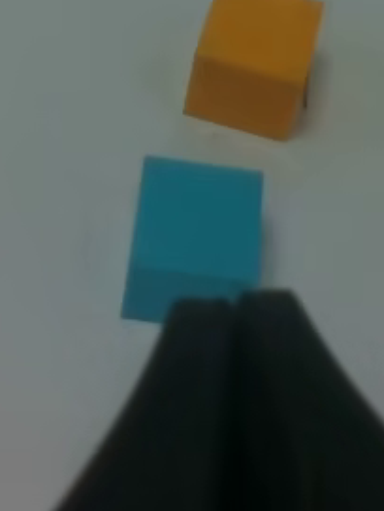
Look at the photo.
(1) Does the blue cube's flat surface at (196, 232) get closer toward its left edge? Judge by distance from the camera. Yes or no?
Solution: Yes
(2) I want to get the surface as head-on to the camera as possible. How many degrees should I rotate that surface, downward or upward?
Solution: Turn it 29° down
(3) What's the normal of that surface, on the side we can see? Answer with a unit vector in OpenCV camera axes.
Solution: (0.13, -0.46, -0.88)
